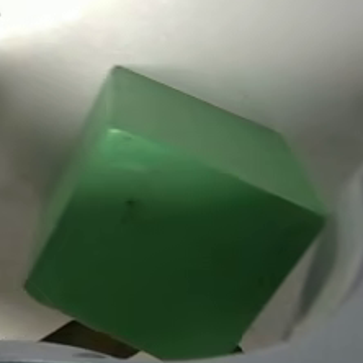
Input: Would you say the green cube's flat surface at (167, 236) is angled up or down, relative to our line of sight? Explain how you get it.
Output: Normal (right, down, forward): (0.11, 0.38, -0.92)
Result: Down
